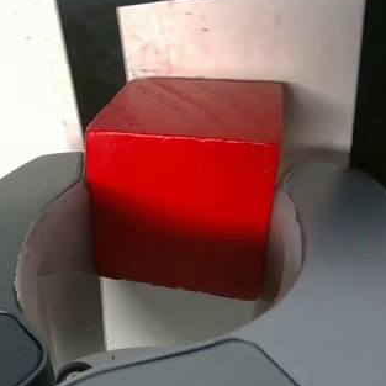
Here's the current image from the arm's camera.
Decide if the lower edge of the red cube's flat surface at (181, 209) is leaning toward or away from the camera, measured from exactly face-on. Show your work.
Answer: Normal (right, down, forward): [-0.11, 0.41, -0.91]
Result: Away from the camera
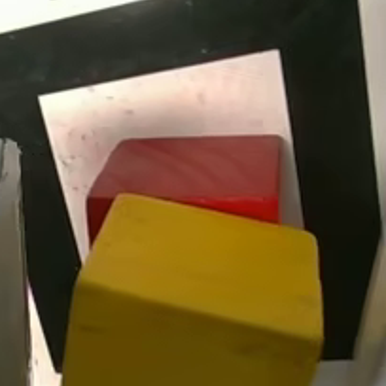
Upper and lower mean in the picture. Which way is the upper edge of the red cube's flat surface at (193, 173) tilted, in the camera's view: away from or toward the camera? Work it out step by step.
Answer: Normal (right, down, forward): [-0.06, -0.92, -0.39]
Result: Away from the camera
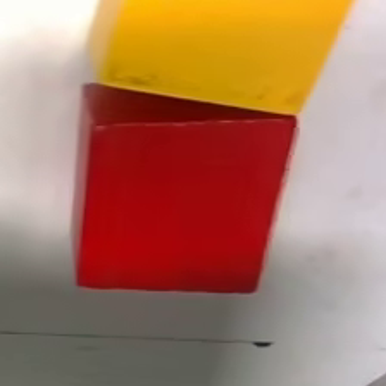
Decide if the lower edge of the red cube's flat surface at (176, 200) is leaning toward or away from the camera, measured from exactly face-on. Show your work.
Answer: Normal (right, down, forward): [0.22, 0.37, -0.90]
Result: Away from the camera
